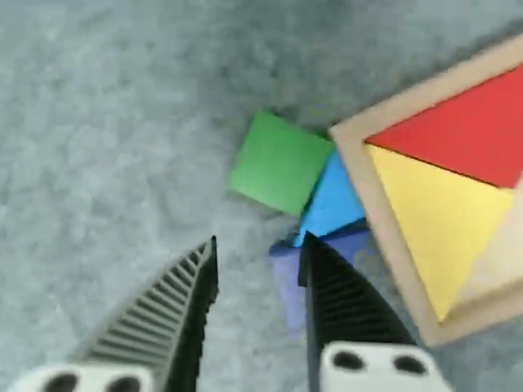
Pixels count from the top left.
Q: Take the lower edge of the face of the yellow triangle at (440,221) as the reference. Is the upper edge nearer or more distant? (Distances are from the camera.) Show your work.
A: Normal (right, down, forward): x=-0.01, y=0.28, z=-0.96
Result: nearer
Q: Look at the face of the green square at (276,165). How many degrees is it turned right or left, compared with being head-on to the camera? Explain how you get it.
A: Normal (right, down, forward): x=0.00, y=0.29, z=-0.96
Result: right by 2°
